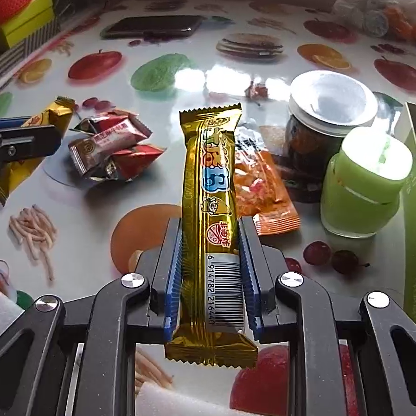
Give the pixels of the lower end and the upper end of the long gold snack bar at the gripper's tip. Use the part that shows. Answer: [209, 367] and [210, 104]
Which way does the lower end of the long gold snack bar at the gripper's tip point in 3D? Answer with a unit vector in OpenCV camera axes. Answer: [-0.01, 0.88, -0.47]
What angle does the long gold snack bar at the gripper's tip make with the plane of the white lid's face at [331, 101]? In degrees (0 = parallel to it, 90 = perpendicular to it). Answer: 3°
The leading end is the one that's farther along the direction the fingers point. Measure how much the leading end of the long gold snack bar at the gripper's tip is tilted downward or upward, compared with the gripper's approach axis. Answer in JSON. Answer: {"direction": "up", "degrees": 35}
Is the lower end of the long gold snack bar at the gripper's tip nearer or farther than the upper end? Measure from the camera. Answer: nearer
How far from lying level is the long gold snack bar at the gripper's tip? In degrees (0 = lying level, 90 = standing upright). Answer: 3°
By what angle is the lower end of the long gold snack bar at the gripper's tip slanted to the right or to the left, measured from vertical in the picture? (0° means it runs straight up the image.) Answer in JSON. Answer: {"direction": "none", "degrees": 0}
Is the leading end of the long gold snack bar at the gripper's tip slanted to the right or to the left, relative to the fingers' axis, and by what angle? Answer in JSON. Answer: {"direction": "none", "degrees": 0}
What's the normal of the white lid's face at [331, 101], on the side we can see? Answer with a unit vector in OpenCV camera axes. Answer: [-0.09, -0.51, -0.85]
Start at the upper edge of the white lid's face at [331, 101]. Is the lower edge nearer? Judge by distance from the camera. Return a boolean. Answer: true
